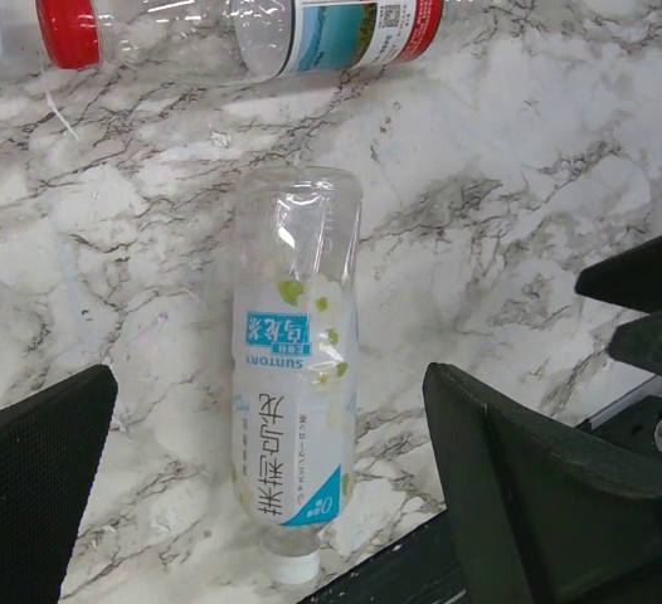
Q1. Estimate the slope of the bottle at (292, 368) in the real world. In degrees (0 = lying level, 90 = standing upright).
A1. 1 deg

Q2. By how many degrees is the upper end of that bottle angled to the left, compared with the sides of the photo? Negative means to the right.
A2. -1

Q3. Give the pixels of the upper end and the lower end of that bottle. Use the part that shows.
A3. (296, 167) and (288, 584)

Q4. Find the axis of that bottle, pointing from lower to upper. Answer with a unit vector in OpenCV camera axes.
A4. x=0.02, y=-1.00, z=-0.03

